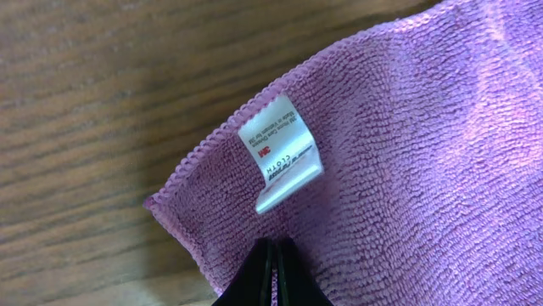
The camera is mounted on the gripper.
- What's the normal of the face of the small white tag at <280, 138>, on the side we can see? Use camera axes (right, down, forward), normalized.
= [-0.10, 0.05, -0.99]
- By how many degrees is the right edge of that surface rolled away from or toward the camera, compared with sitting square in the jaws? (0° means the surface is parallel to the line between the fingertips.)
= 5 deg toward the camera
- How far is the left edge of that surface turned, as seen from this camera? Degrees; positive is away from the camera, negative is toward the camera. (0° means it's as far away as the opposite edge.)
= 4
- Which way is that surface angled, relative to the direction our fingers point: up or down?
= up
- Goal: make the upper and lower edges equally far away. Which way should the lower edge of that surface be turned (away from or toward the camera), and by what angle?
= 0 deg
